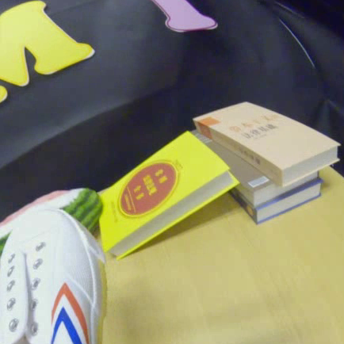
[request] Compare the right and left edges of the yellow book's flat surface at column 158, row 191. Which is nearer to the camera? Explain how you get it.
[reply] Normal (right, down, forward): (-0.55, -0.62, -0.56)
Result: the right edge
